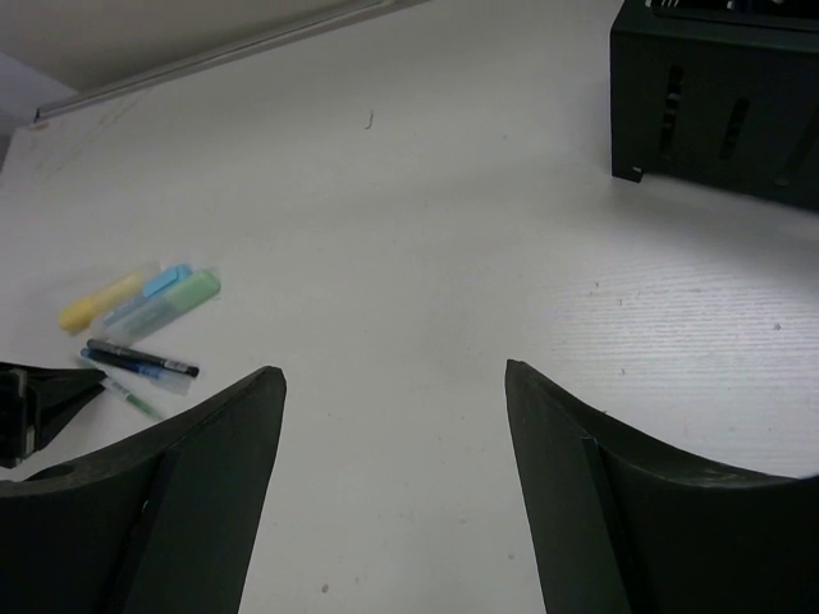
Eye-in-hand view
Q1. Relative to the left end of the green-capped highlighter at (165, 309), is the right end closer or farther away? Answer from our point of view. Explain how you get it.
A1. Ends: right (218, 276); left (106, 344)
Axis, left to right (right, down, forward): [0.87, -0.45, -0.22]
Result: Closer

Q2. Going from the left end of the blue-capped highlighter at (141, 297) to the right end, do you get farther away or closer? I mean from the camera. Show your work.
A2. Ends: right (188, 264); left (90, 333)
Axis, left to right (right, down, forward): [0.84, -0.48, -0.23]
Result: Closer

